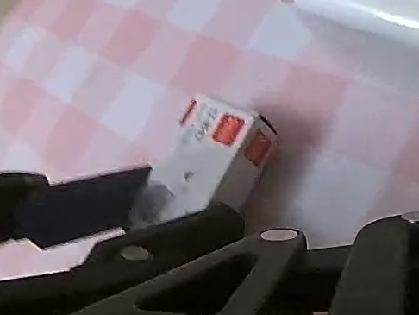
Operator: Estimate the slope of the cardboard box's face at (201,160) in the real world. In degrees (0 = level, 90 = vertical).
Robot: 1°
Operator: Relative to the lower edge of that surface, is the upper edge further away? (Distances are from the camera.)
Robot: yes
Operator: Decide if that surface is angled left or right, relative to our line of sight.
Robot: left
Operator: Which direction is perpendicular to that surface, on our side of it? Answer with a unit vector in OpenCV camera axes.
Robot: (-0.54, -0.44, -0.72)
